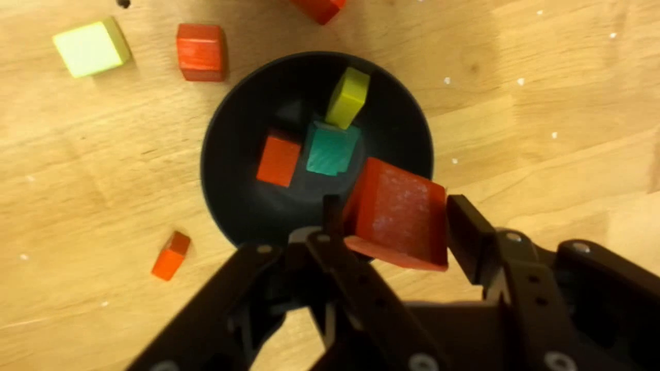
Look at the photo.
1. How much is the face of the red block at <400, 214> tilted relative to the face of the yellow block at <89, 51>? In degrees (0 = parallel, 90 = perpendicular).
51°
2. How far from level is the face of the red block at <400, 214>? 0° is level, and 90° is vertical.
51°
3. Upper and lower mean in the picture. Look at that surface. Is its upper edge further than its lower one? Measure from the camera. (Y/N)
Y
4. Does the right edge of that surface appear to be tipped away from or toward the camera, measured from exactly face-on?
away
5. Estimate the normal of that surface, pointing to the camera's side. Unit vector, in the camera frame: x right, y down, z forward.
(0.27, -0.50, -0.82)
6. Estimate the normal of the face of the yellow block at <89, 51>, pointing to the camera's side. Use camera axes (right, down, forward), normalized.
(0.19, 0.35, -0.92)
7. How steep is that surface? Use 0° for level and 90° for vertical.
1°
